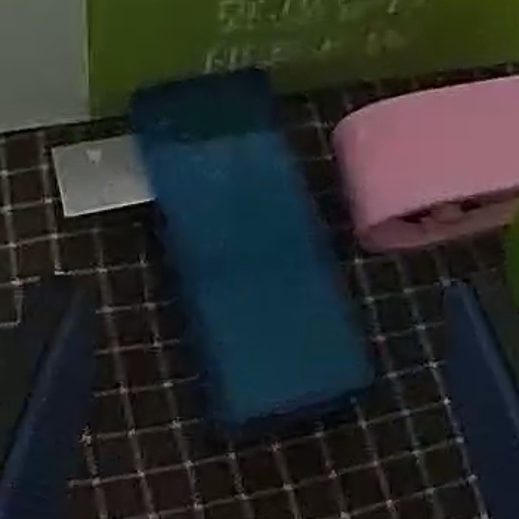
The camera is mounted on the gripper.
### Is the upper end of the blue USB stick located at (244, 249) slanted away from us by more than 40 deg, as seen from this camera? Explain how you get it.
Ends: upper (184, 76); lower (306, 422)
Axis, lower to upper (right, down, forward): [-0.32, -0.90, 0.30]
Result: No

